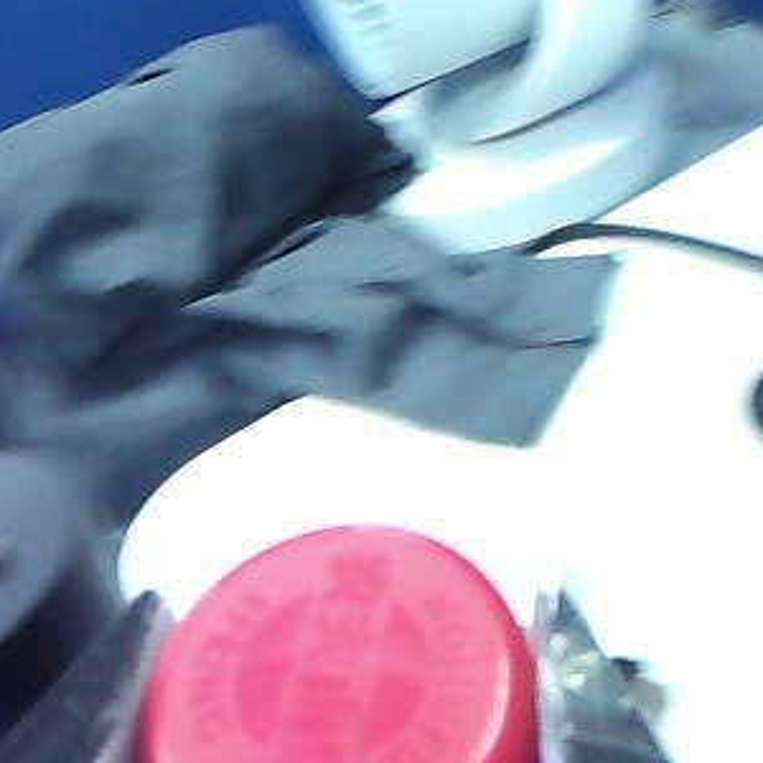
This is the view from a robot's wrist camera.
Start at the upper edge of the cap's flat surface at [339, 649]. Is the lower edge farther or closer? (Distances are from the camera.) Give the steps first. Normal (right, down, forward): [-0.02, -0.61, -0.79]
Result: closer
